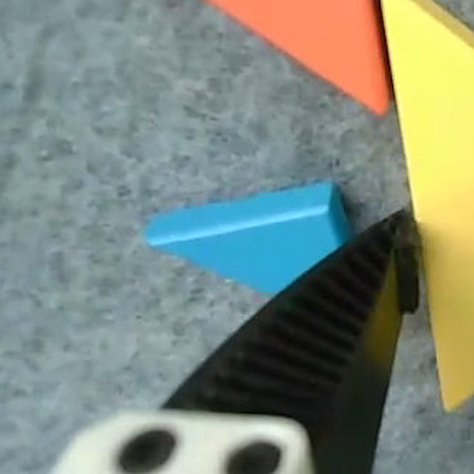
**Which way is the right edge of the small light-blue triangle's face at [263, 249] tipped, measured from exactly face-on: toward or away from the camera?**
toward

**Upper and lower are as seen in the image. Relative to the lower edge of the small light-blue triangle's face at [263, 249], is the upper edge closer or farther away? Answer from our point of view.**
closer

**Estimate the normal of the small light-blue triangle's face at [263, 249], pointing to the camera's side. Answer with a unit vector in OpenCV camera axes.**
[-0.21, 0.64, -0.74]

